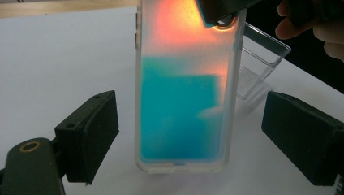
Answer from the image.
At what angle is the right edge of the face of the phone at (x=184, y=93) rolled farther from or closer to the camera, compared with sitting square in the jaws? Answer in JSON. {"direction": "farther", "degrees": 2}
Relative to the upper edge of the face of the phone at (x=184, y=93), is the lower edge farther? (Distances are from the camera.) Yes.
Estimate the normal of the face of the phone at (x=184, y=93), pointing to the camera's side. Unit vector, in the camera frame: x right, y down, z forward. (0.04, 0.17, -0.98)
